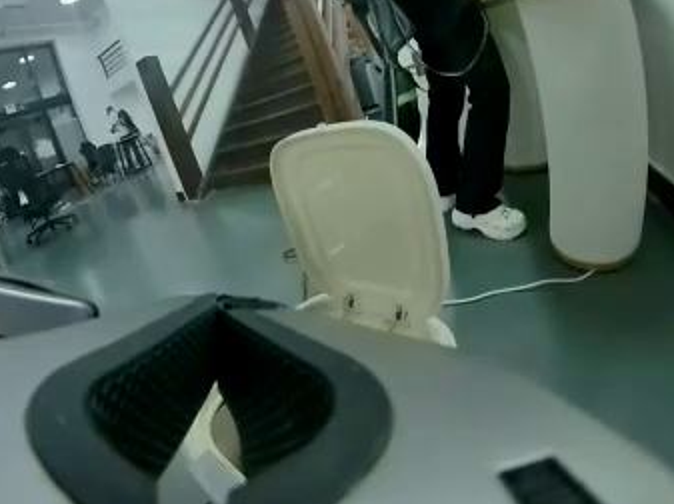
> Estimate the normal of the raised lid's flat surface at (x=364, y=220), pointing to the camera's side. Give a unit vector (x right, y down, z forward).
x=-0.48, y=0.57, z=-0.67
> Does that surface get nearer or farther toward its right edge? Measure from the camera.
nearer
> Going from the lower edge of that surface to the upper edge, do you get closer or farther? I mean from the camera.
closer
